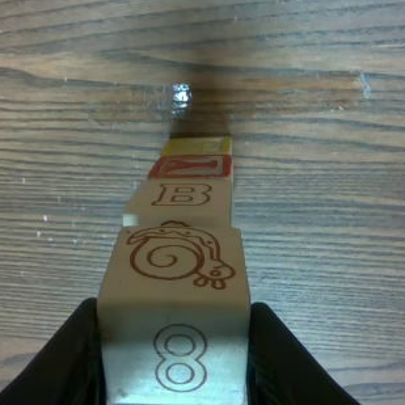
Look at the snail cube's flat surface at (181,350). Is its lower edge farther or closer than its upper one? Farther
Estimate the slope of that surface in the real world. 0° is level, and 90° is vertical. 4 deg
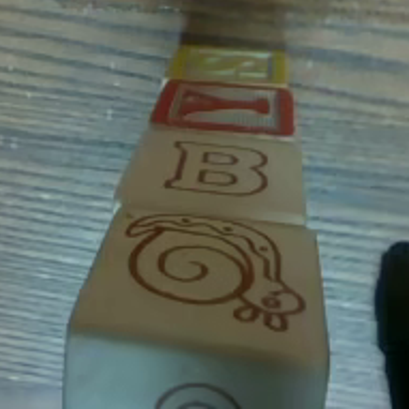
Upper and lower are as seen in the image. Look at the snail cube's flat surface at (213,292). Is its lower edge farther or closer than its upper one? Closer
